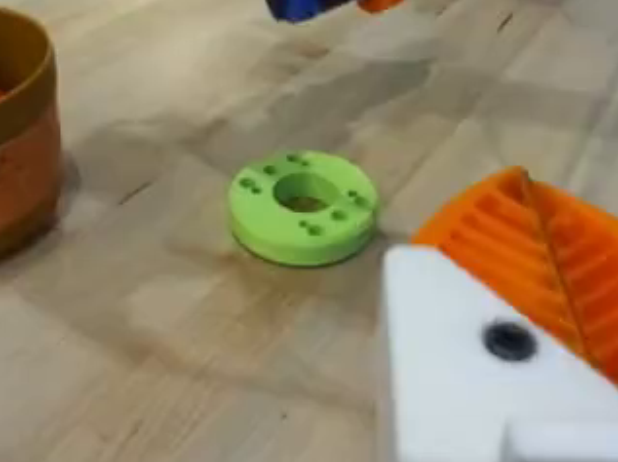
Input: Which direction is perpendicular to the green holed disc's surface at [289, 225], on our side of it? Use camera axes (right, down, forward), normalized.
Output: [0.03, -0.73, -0.68]
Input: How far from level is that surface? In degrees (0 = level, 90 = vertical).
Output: 1 degree.
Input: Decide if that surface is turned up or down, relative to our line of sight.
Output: Up.
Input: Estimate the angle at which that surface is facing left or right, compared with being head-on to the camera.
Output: Right by 1 degree.
